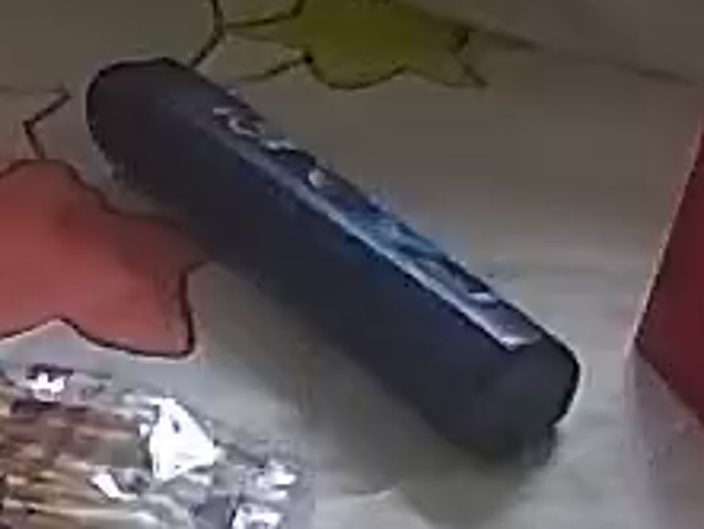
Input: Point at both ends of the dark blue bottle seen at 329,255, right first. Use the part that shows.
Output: 559,441 and 92,78
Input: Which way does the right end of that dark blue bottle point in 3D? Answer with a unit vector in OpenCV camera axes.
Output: [0.66, 0.52, -0.54]
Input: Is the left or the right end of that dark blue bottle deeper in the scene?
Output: the left end
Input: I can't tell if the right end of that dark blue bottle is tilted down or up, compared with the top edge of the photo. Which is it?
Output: down
